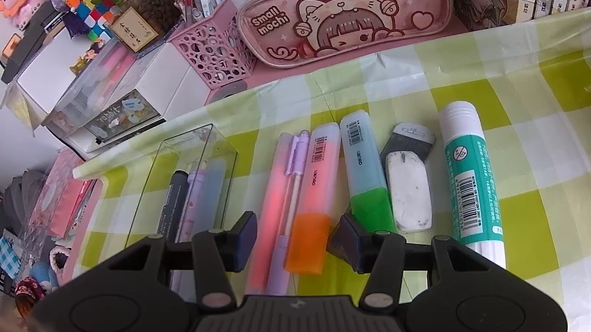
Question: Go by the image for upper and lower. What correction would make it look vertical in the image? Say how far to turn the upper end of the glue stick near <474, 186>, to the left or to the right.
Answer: turn it 11 deg right

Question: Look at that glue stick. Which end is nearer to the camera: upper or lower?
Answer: lower

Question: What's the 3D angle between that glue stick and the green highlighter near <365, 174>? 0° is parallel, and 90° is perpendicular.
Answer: 10 deg

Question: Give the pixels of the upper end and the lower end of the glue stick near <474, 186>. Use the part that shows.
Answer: <452, 102> and <485, 272>

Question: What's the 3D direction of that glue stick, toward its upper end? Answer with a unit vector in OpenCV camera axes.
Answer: [0.15, -0.83, 0.54]

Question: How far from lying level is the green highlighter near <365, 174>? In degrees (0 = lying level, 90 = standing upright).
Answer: 4 deg

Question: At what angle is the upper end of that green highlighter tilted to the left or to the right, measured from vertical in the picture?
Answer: 10 deg left

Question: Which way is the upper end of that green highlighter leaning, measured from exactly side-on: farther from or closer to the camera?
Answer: farther

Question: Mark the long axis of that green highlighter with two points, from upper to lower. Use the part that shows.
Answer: <353, 111> and <375, 237>

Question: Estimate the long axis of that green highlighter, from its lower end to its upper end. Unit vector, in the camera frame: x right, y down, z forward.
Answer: [0.01, -0.78, 0.63]

